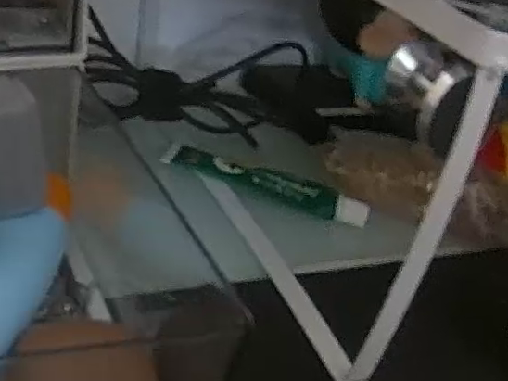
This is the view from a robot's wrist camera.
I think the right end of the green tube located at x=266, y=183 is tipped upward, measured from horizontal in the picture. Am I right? Nope.
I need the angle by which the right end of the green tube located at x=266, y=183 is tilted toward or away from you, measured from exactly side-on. Toward by 4 degrees.
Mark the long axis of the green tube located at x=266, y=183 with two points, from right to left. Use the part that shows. x=367, y=219 and x=163, y=150
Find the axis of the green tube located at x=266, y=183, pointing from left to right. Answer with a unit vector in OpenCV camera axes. x=0.95, y=0.30, z=-0.09
